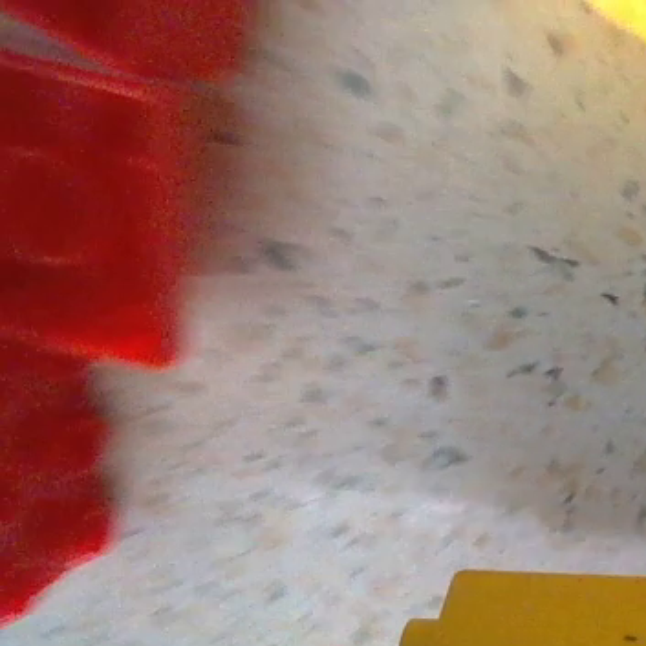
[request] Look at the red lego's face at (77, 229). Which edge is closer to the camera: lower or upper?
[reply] Upper.
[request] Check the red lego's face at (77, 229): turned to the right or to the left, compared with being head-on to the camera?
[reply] Left.
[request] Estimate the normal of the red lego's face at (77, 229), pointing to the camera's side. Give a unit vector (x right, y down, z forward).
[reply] [-0.38, 0.27, -0.89]
